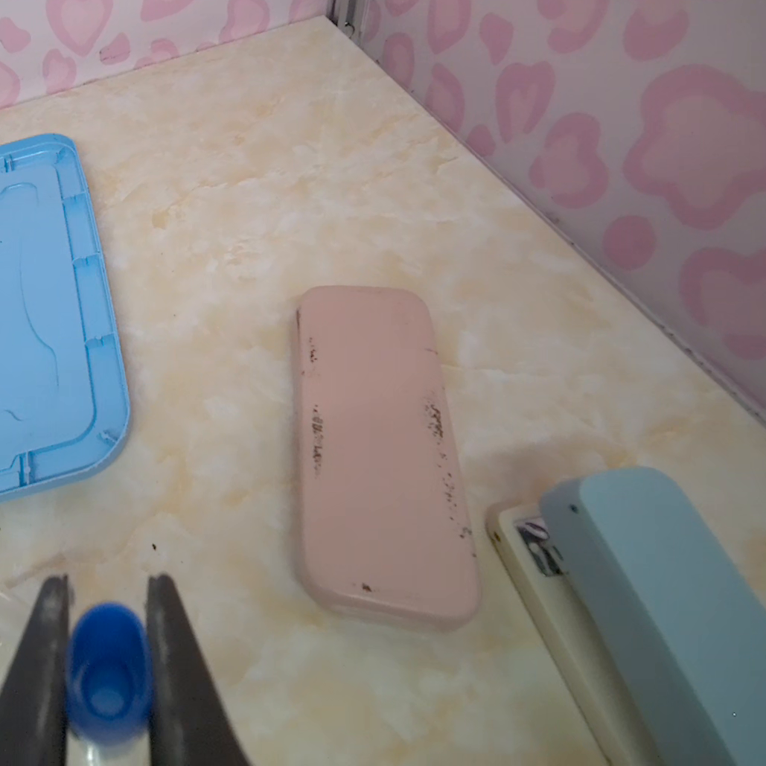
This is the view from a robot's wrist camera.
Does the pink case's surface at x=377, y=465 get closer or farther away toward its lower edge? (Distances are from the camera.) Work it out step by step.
Normal (right, down, forward): x=0.21, y=-0.53, z=-0.82
Result: Closer.
